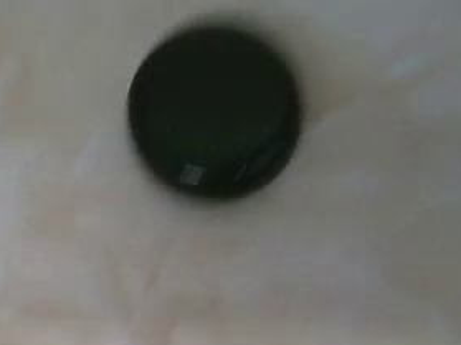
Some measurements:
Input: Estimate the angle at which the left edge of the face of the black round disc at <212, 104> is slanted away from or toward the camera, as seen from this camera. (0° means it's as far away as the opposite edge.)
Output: 2 degrees away.
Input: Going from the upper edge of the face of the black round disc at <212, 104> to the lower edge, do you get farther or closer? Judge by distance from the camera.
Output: Closer.
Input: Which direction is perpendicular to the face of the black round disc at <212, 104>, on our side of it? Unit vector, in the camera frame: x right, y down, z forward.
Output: (0.00, -0.32, -0.95)
